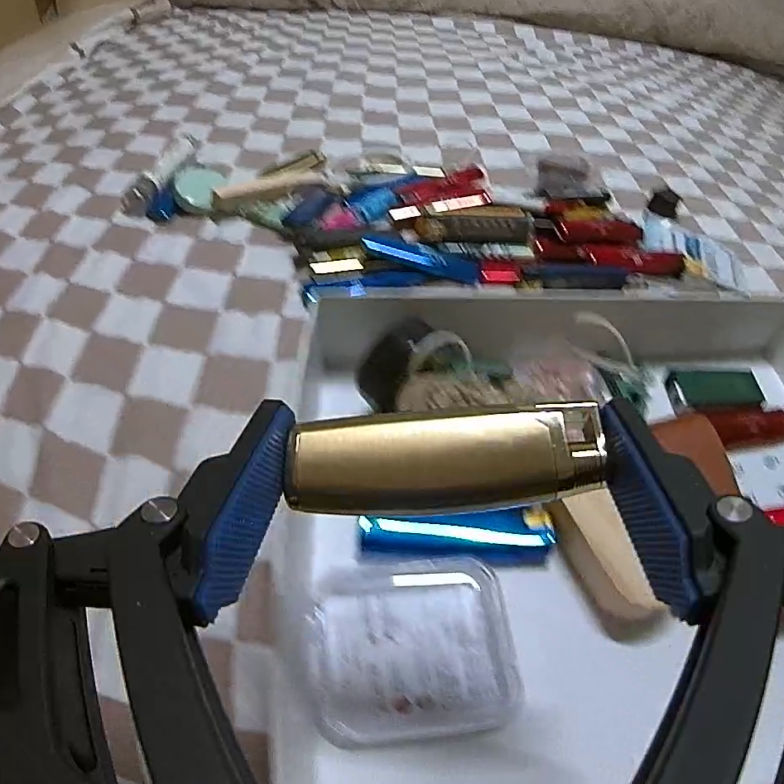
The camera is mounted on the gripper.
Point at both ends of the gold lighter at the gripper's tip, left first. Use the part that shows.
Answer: (x=284, y=468) and (x=605, y=448)
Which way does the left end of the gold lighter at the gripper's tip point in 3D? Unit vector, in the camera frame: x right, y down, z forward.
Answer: (-1.00, 0.05, 0.08)
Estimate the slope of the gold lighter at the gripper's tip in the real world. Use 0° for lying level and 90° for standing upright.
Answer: 8 degrees
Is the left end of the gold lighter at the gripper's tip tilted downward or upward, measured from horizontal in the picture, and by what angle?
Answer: Down by 4 degrees
